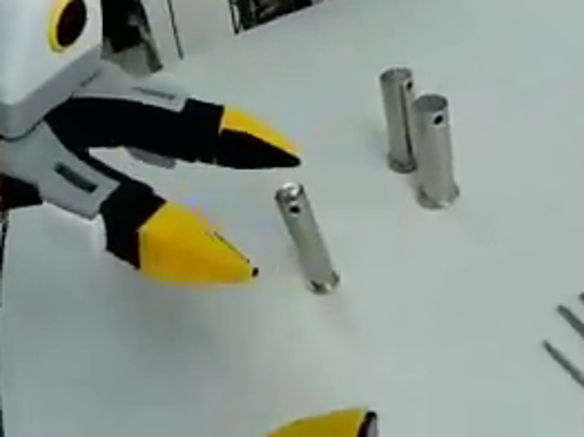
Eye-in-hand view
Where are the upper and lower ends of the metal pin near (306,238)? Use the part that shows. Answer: (287,183) and (327,292)
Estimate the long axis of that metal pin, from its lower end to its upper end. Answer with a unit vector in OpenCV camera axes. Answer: x=-0.27, y=-0.71, z=-0.65
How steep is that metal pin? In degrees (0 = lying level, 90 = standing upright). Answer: 90 degrees.
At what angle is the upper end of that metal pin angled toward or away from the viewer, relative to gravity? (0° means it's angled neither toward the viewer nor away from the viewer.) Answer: 0 degrees.
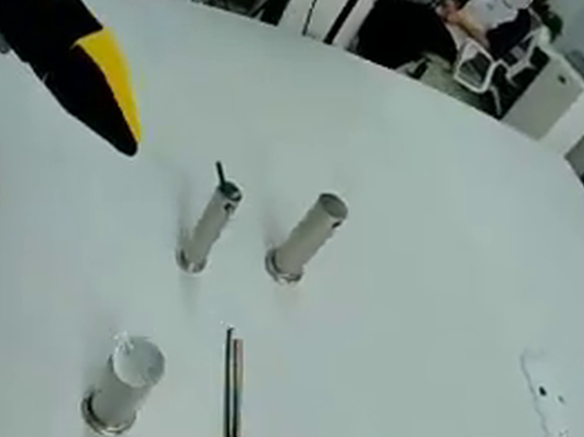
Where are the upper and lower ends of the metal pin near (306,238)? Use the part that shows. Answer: (339,199) and (273,277)
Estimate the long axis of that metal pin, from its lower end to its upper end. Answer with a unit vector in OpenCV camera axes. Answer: x=0.48, y=-0.62, z=-0.62
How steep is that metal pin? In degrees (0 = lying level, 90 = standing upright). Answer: 89 degrees.
